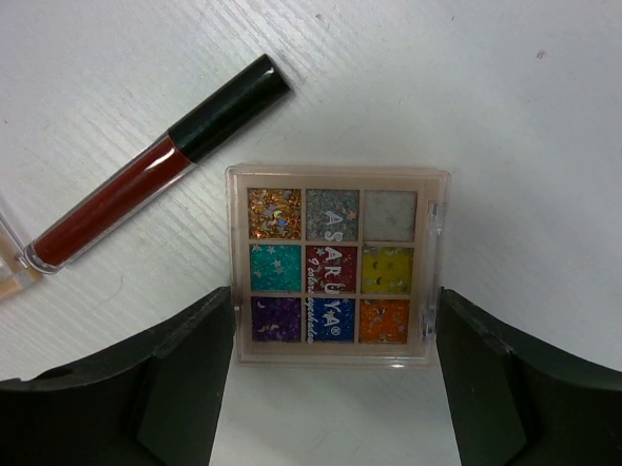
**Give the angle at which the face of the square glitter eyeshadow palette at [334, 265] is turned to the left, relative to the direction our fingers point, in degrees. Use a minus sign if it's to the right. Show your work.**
Normal (right, down, forward): x=-0.03, y=0.25, z=-0.97
Fingers: x=0.04, y=-0.75, z=0.66
Result: -3

